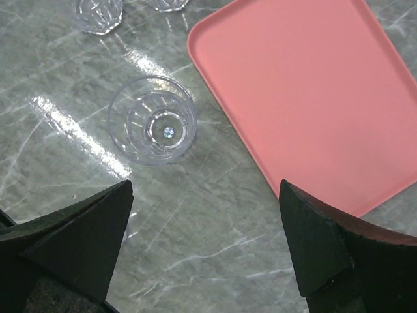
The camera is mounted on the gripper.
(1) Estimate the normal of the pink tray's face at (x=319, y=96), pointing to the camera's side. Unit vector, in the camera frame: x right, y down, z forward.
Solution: [-0.02, -0.01, -1.00]
